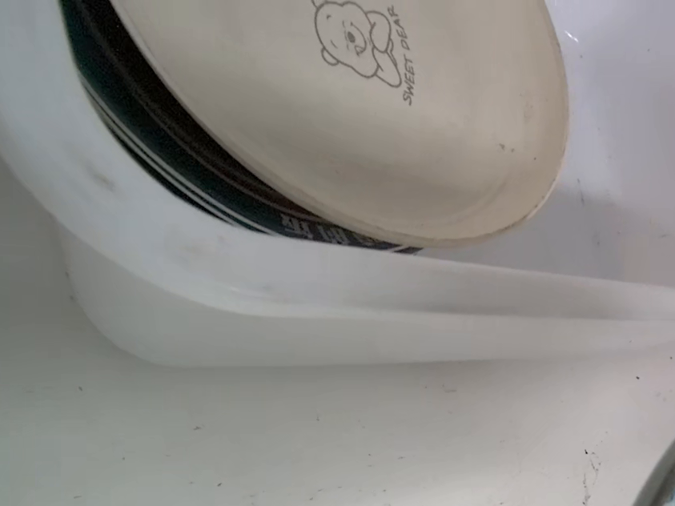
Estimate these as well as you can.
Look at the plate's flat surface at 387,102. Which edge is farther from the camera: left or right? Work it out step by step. Normal (right, down, forward): [0.28, -0.44, -0.85]
Result: Right
